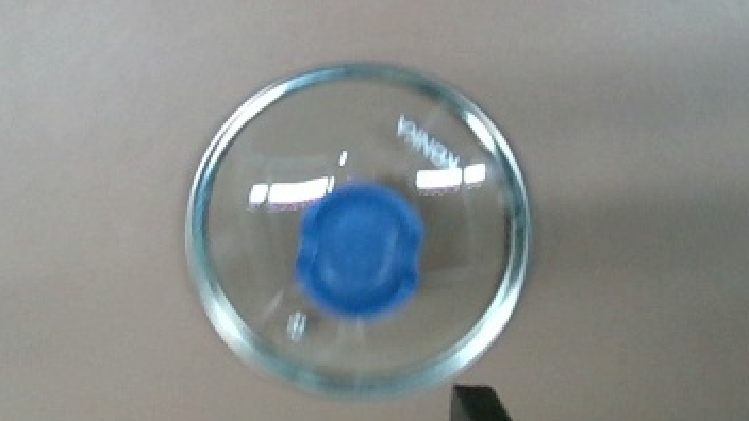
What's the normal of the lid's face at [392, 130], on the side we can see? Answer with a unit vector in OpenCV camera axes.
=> (0.04, 0.16, -0.99)
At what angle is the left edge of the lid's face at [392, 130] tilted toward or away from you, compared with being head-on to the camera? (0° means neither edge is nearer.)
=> 3 deg toward
